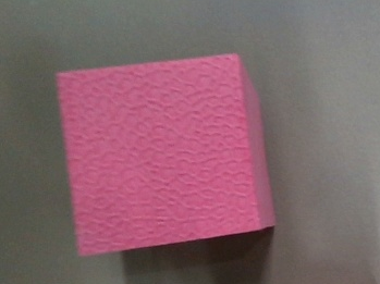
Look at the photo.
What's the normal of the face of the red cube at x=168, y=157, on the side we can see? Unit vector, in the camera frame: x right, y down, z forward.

[-0.32, -0.16, -0.93]

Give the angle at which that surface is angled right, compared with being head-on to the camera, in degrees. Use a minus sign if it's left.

-22

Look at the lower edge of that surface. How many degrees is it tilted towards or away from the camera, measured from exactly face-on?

8° towards the camera

